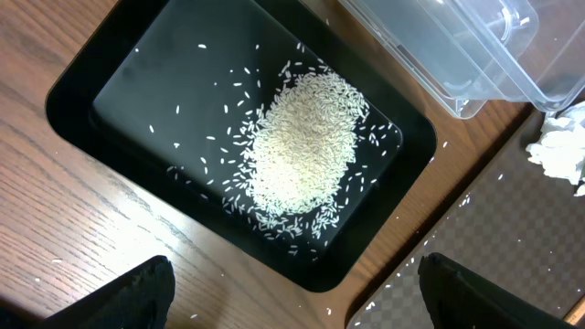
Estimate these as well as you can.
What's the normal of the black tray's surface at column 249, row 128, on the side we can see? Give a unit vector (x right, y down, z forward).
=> [0.20, 0.13, -0.97]
